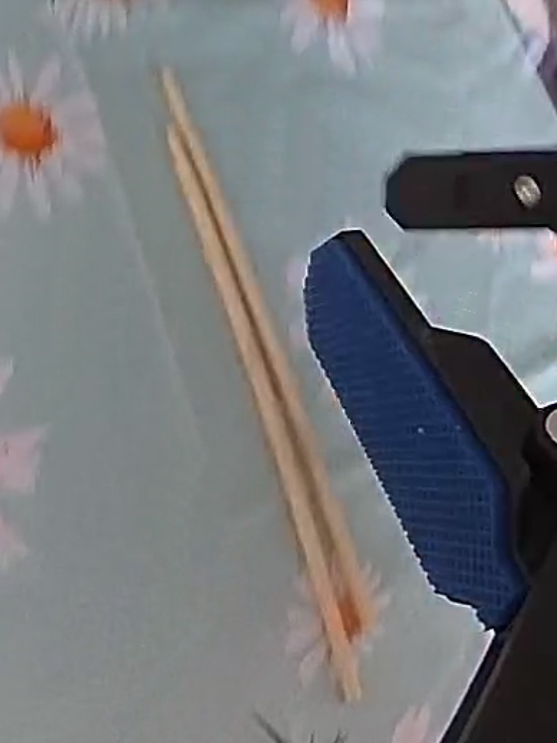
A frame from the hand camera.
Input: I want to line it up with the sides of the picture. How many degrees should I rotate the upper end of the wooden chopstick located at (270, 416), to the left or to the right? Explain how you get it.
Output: Ends: upper (170, 127); lower (356, 702)
Result: Turn it right by 18 deg.
